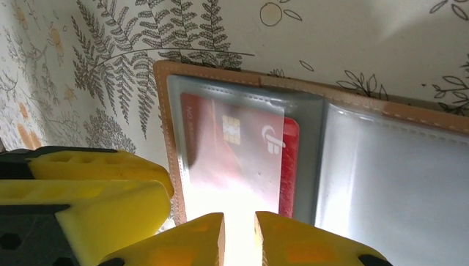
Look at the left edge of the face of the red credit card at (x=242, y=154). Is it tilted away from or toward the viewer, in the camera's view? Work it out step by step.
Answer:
Normal (right, down, forward): x=-0.64, y=0.39, z=-0.66
Result: away from the viewer
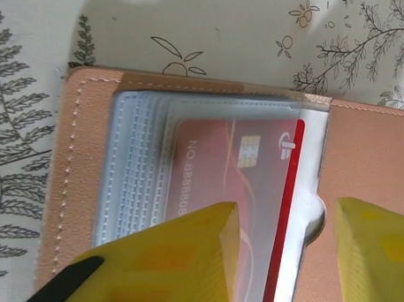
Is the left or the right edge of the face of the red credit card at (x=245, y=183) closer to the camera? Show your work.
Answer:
Normal (right, down, forward): x=0.50, y=0.33, z=-0.80
Result: the left edge
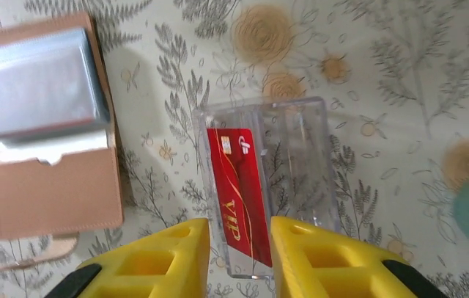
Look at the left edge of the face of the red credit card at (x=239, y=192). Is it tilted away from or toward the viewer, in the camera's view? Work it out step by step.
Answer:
Normal (right, down, forward): x=-0.74, y=0.25, z=-0.63
Result: away from the viewer
